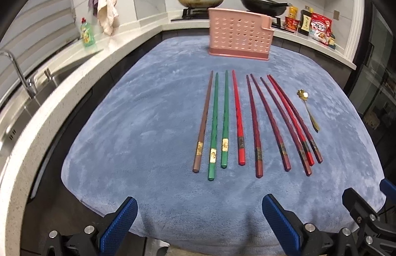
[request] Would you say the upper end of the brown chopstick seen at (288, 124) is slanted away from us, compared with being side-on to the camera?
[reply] Yes.
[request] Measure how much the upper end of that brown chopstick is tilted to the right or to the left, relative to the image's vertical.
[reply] Left by 26 deg.
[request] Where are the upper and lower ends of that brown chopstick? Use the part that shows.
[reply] (260, 77) and (309, 175)
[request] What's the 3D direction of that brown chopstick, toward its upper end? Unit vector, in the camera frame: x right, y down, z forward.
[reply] [-0.03, -0.74, 0.68]
